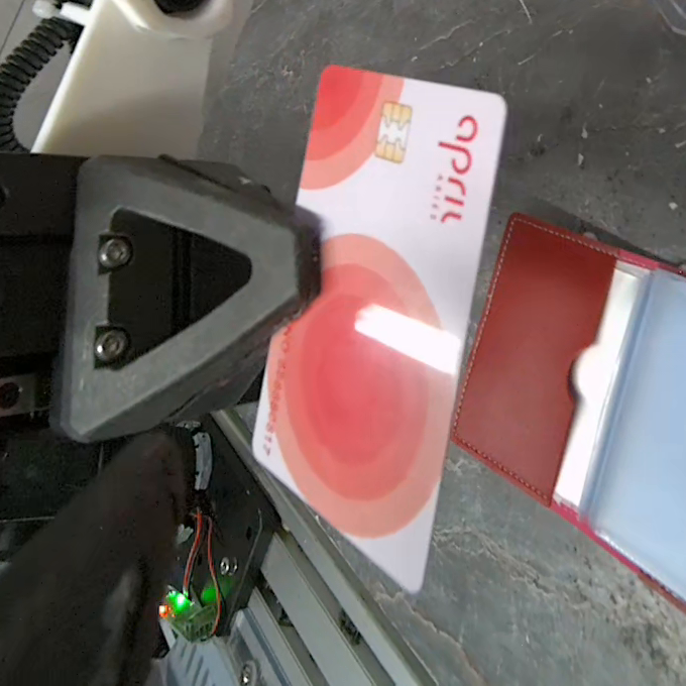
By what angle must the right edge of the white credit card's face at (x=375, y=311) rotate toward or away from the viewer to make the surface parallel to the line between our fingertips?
turn it away from the viewer by 42°
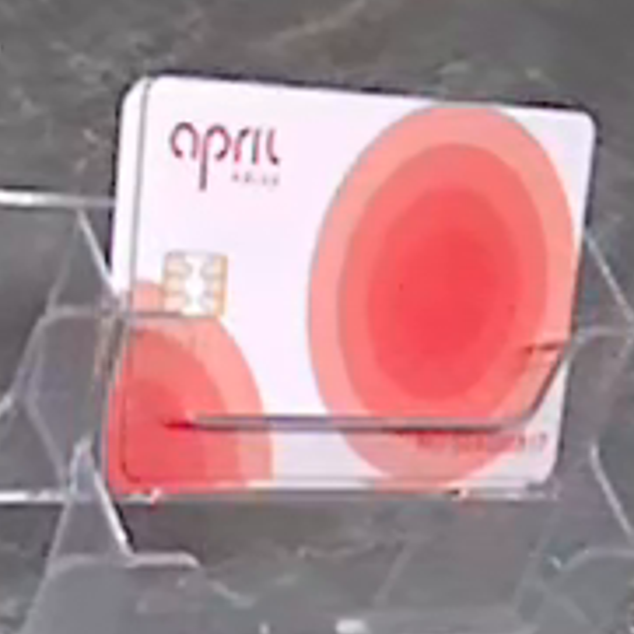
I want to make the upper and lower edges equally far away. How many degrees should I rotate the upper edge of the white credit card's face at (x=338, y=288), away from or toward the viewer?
turn it away from the viewer by 4°
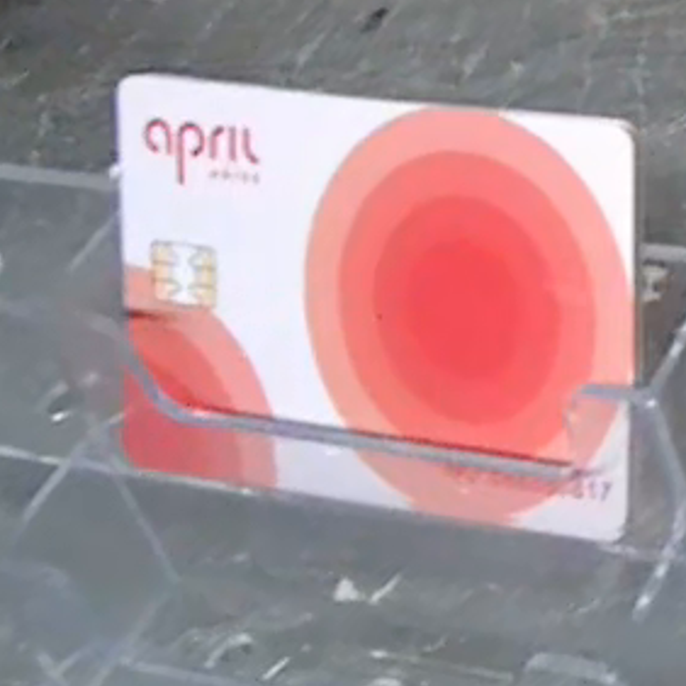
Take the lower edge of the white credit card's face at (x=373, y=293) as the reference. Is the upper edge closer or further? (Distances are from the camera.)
closer
